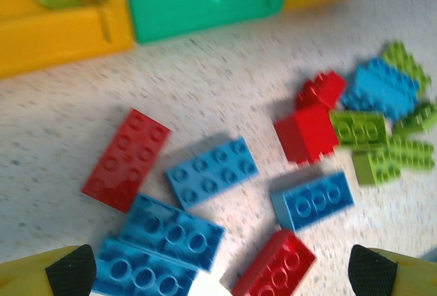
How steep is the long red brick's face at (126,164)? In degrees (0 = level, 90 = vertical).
2°
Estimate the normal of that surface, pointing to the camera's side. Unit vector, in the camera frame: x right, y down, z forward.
x=0.28, y=-0.19, z=-0.94
